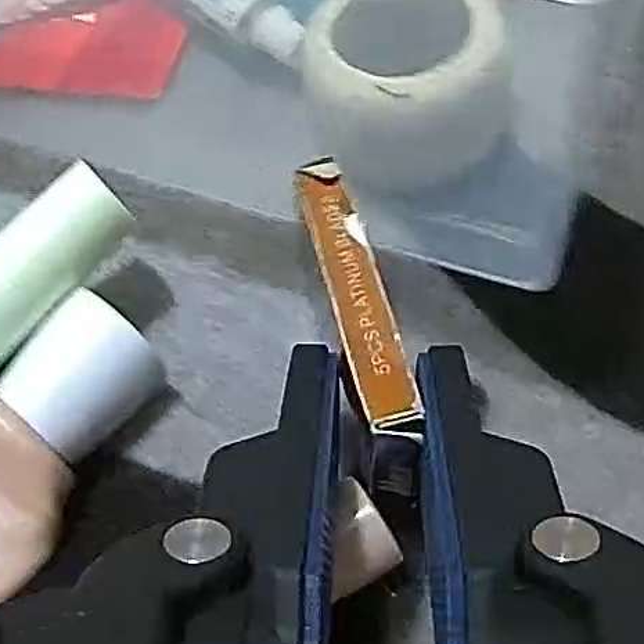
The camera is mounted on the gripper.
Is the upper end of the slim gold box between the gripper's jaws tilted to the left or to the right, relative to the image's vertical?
Left
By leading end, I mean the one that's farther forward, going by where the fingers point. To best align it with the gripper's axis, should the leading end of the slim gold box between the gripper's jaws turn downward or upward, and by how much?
Turn it down by 34°
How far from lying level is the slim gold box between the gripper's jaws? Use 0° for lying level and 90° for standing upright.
0°
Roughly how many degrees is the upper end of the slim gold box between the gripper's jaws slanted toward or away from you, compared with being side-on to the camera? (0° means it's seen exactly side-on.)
Away by 32°
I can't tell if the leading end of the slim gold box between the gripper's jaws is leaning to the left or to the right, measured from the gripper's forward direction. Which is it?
Left
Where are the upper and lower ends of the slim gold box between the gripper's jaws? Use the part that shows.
(314, 164) and (400, 434)
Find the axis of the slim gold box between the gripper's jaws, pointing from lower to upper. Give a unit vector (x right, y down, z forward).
[-0.23, -0.83, 0.50]
